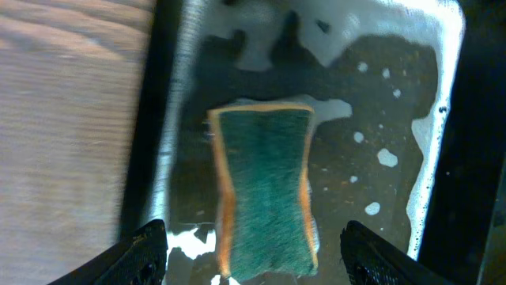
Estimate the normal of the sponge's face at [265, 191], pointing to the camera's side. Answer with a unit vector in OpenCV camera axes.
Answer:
x=0.05, y=0.05, z=-1.00
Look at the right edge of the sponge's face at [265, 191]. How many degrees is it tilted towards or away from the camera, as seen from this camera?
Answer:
away by 6°
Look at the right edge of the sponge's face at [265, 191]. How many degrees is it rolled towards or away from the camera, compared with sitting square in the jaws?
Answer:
away by 3°
